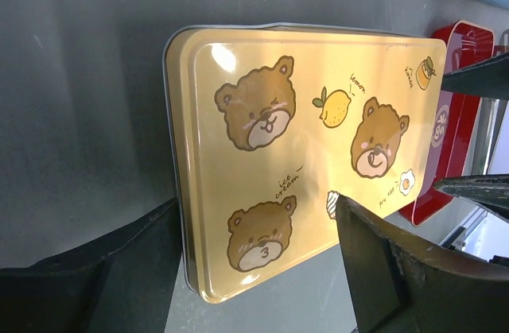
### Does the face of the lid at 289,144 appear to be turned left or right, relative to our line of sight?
Right

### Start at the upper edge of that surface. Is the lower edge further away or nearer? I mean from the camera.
Further away

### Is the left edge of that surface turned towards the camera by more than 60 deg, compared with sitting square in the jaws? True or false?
False

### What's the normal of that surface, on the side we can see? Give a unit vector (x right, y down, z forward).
x=0.59, y=0.25, z=-0.76

